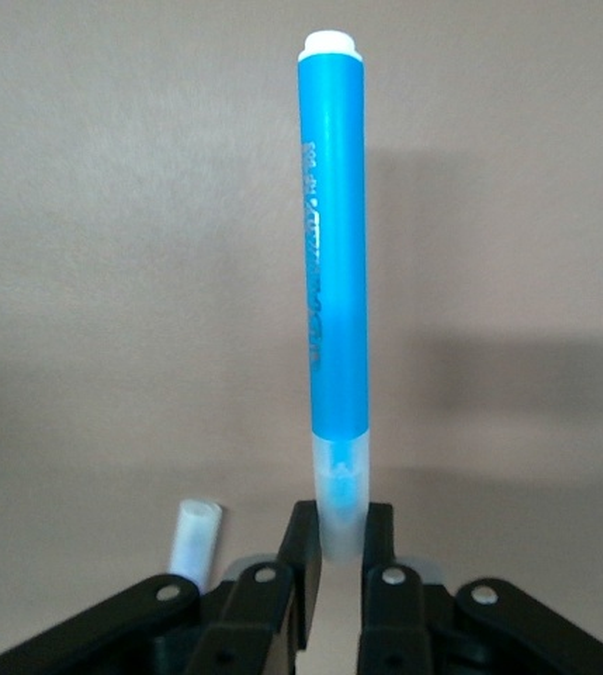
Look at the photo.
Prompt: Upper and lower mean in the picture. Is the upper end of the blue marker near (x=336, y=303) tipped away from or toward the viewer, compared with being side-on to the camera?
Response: toward

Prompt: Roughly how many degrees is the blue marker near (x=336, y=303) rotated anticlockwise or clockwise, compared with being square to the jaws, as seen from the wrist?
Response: 0 degrees

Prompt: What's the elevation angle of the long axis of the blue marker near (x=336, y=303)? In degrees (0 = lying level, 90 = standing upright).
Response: 5 degrees

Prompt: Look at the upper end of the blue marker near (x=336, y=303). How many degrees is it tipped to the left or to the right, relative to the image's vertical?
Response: left by 2 degrees

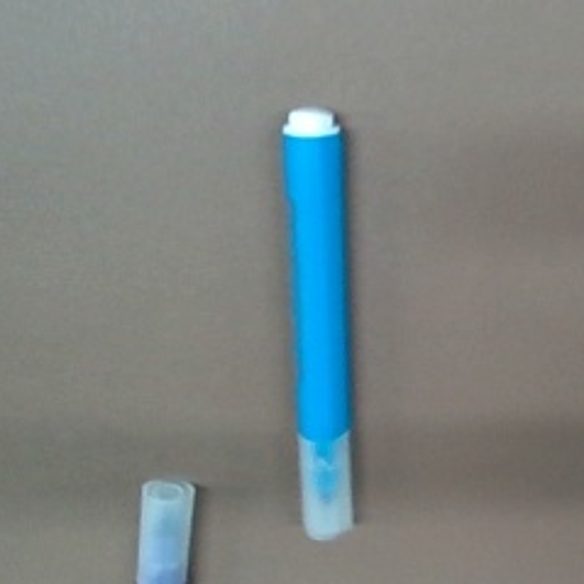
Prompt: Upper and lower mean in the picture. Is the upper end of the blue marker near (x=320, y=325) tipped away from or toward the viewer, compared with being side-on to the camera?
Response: toward

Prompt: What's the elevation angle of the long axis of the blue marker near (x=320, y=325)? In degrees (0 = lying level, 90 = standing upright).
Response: 1 degree

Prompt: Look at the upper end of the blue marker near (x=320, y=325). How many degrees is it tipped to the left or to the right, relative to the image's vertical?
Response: left by 2 degrees

